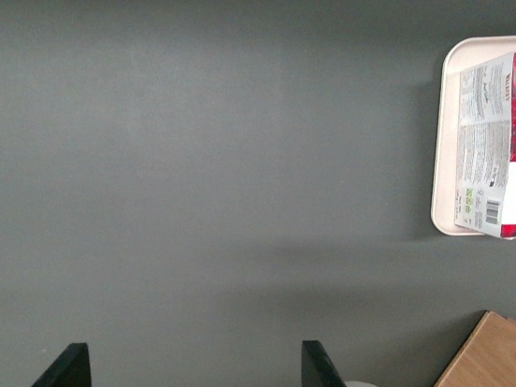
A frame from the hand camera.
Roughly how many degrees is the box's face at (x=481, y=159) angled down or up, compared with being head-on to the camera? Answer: 0°.
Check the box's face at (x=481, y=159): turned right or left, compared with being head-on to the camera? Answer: Left.
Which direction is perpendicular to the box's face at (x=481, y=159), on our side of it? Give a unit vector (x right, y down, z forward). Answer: (-1.00, 0.04, -0.05)
